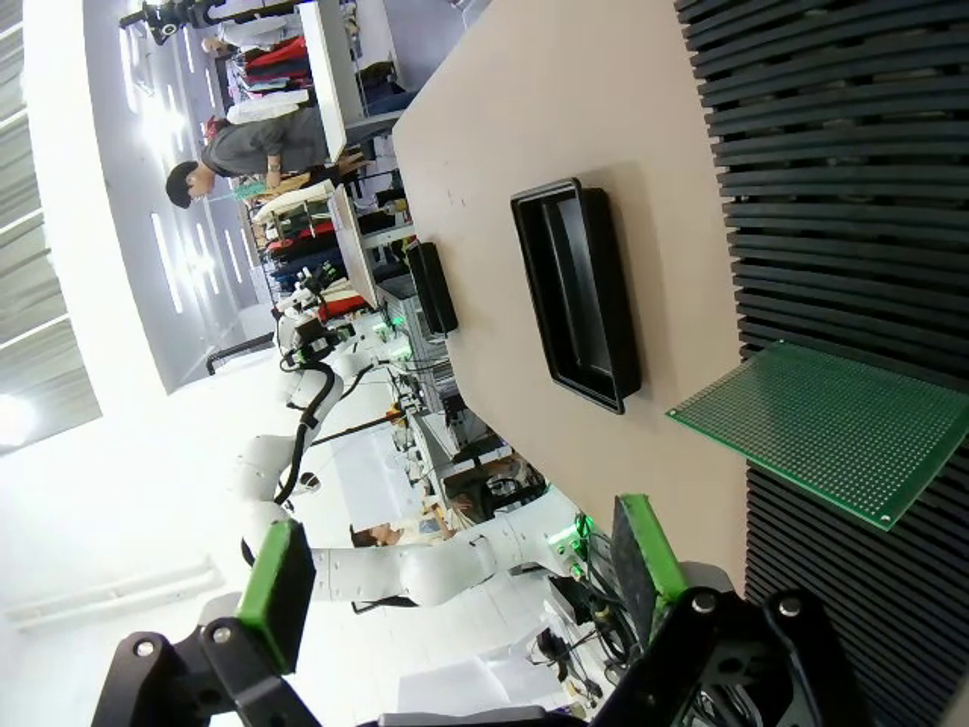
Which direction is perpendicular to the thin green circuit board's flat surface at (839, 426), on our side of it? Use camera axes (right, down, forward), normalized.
x=-0.36, y=-0.87, z=-0.34
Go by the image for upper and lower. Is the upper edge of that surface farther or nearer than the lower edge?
farther
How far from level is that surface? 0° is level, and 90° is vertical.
81 deg
